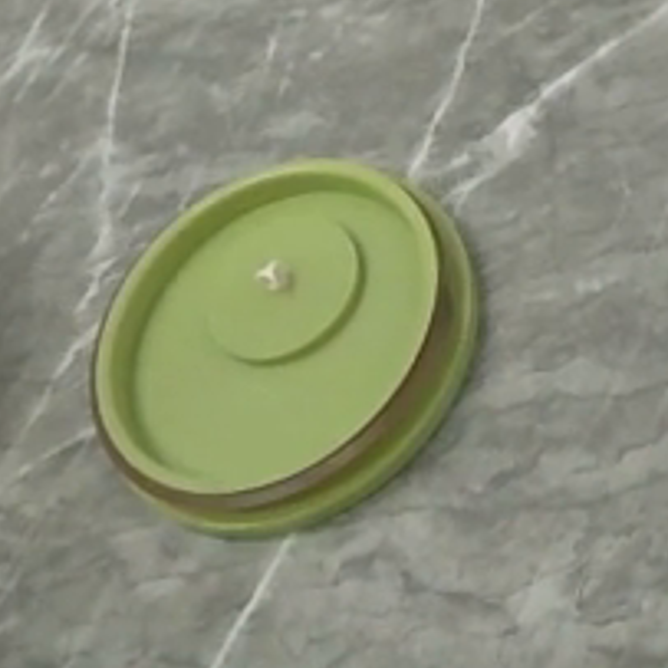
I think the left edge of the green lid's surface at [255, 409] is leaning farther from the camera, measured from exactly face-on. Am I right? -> yes
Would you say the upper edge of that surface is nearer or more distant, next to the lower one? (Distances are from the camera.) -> more distant
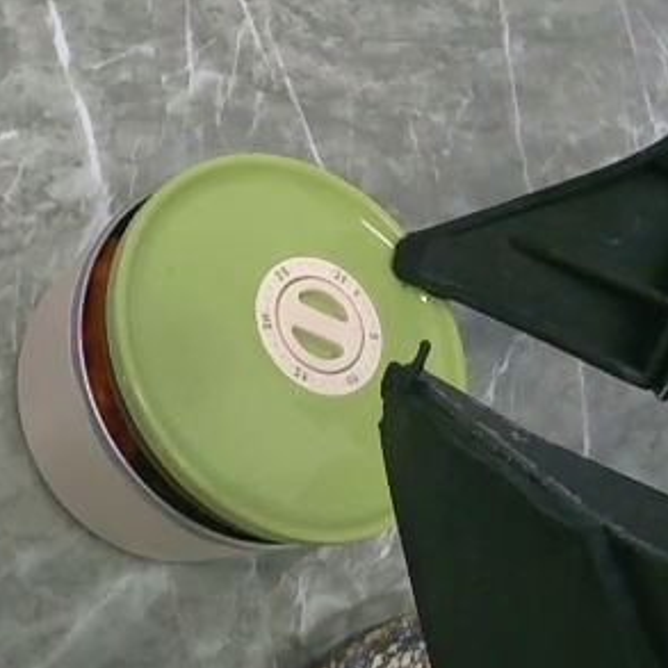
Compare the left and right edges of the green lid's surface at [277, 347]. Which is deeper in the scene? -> the right edge
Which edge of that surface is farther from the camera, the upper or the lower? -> the upper edge
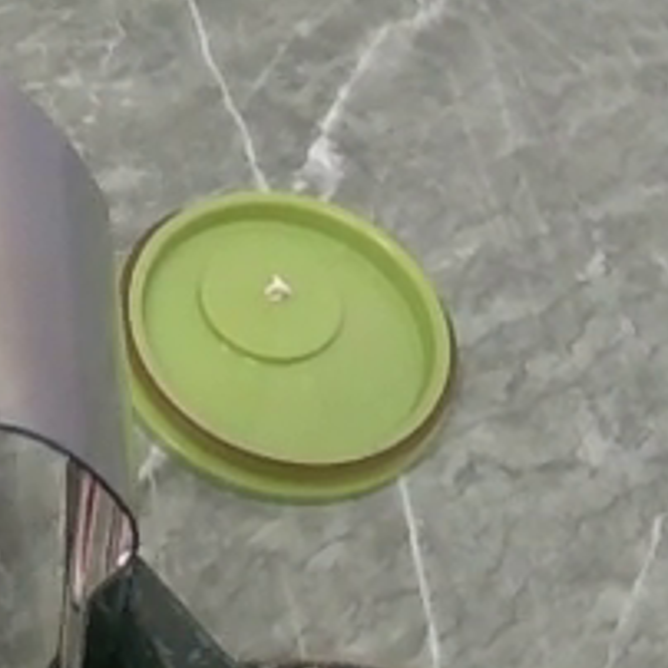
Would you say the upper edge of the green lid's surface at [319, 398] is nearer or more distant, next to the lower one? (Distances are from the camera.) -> more distant
